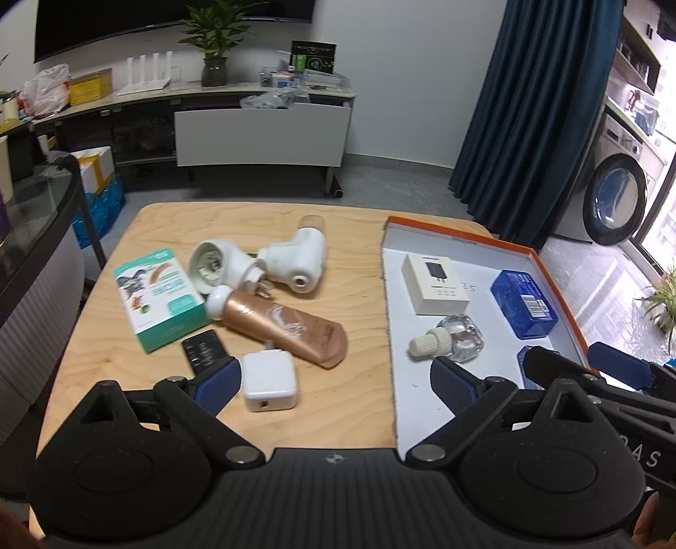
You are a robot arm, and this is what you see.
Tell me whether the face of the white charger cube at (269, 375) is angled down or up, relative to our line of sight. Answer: Up
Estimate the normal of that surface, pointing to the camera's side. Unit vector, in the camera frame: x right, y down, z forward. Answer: (0.17, -0.73, -0.67)
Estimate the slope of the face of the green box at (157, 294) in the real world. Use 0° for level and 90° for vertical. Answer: 1°
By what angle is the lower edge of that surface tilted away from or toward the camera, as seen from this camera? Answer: 46° toward the camera
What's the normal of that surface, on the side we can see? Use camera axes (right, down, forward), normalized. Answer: (0.16, -0.74, -0.65)
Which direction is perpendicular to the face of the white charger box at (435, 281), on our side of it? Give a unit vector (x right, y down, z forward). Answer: (0.14, -0.74, -0.66)
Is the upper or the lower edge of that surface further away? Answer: The upper edge
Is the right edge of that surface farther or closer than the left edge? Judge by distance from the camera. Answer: Farther
